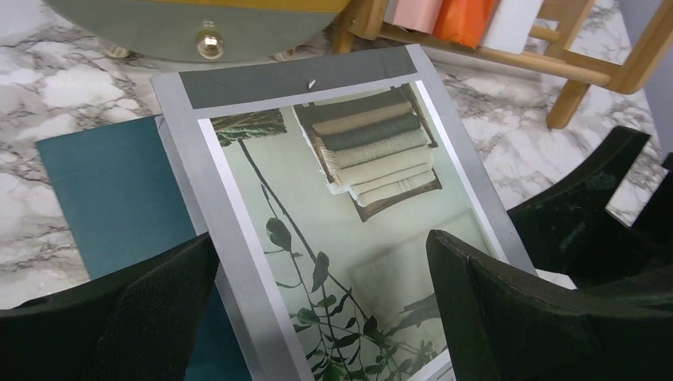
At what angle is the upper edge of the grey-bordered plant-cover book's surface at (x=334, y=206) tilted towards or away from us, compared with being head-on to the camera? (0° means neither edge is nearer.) away from us by 16 degrees
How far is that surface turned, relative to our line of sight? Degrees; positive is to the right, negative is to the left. 24
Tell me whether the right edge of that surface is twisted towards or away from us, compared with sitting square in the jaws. away from us
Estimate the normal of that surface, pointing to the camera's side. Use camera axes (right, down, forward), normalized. x=0.40, y=-0.29, z=-0.87
